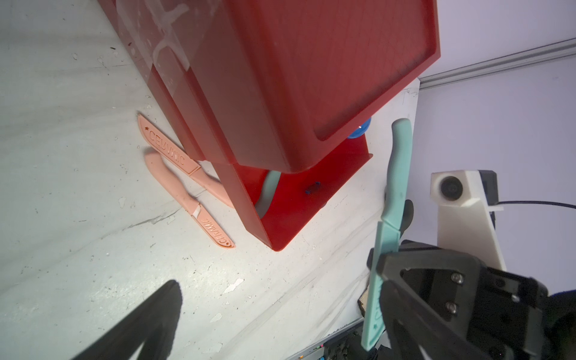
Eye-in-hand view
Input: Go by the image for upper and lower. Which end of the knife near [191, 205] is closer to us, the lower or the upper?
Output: the upper end
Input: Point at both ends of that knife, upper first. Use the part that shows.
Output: [145, 154] and [232, 250]
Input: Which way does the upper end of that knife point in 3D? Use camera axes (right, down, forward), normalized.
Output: [-0.48, -0.75, -0.45]
